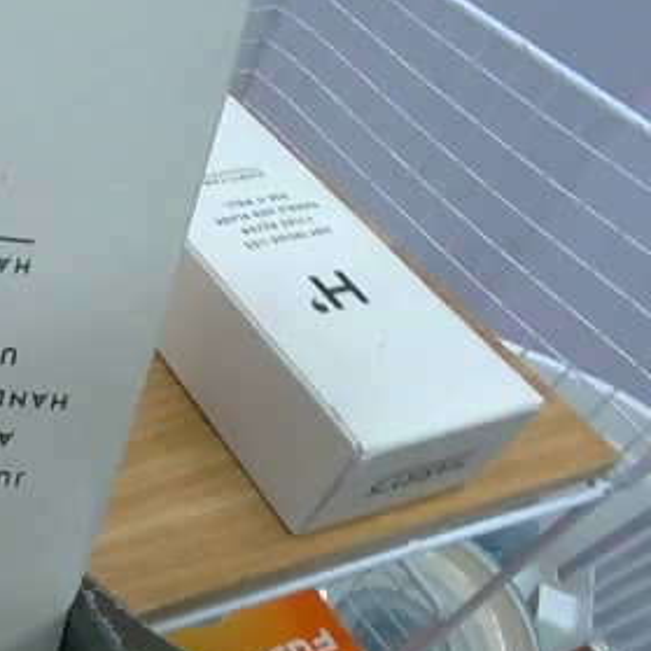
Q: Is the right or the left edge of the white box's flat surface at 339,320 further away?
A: right
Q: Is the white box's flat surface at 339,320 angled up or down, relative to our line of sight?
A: up
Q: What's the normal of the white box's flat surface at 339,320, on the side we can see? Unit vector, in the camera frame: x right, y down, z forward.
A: x=0.39, y=-0.70, z=-0.60
